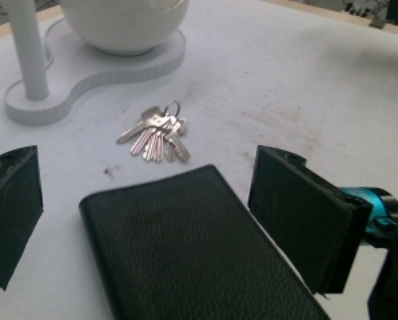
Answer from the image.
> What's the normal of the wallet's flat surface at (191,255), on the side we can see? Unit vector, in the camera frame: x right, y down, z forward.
[0.24, -0.71, -0.66]
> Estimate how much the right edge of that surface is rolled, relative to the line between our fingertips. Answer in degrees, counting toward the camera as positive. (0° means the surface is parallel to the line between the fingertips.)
-3
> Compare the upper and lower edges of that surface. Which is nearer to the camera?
lower
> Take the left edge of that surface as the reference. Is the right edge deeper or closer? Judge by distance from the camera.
deeper
